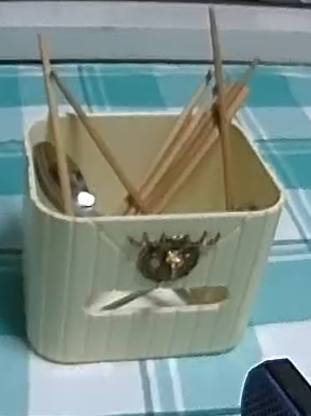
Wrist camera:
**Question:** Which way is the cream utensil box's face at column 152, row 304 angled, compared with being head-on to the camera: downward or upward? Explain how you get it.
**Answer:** Normal (right, down, forward): (0.22, 0.59, -0.78)
Result: down

